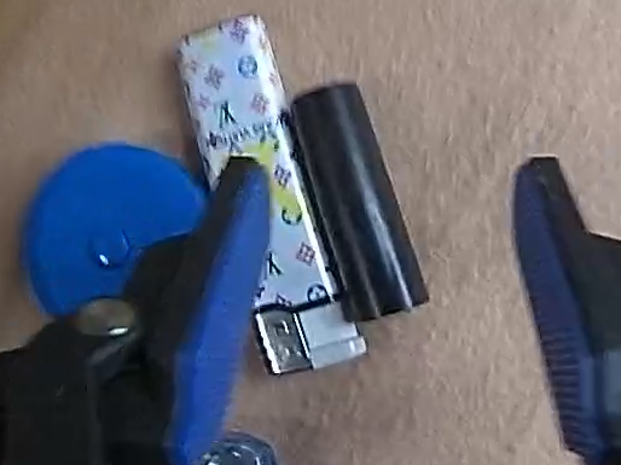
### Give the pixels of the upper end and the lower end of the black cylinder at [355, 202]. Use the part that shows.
[319, 86] and [393, 317]

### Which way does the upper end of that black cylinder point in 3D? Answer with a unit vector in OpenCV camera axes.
(-0.29, -0.96, 0.04)

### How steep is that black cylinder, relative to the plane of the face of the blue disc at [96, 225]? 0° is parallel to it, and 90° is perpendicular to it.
4°

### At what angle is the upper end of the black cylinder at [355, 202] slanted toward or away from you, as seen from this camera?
away by 4°

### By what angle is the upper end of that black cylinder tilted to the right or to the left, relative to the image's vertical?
left by 18°

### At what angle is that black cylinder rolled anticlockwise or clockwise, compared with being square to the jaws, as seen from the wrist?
anticlockwise by 21°

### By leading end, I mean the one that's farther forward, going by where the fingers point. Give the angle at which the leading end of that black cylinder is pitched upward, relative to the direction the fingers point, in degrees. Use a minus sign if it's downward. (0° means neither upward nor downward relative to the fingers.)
55

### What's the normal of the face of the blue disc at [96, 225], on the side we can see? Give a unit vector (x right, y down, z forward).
(-0.21, -0.05, -0.98)

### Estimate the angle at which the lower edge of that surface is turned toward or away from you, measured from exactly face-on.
toward by 5°

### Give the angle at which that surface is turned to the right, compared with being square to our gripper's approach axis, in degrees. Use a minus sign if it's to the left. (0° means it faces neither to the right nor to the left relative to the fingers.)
-8

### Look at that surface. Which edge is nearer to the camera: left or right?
right

